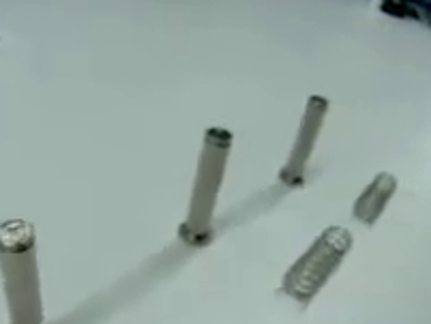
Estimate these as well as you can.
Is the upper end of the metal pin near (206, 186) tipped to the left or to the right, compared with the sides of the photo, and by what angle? 13° right
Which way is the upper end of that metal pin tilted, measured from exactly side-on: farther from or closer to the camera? closer
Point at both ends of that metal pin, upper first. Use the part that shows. (219, 128) and (193, 244)
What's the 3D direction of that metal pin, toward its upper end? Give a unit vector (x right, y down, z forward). x=0.19, y=-0.84, z=-0.51
